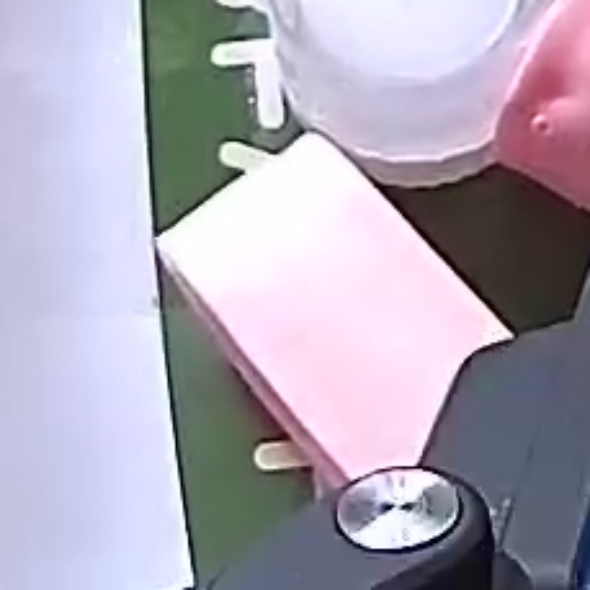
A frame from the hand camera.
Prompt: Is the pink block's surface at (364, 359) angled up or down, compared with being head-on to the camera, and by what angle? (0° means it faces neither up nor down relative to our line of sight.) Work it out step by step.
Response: Normal (right, down, forward): [-0.22, -0.43, -0.88]
Result: 23 degrees up

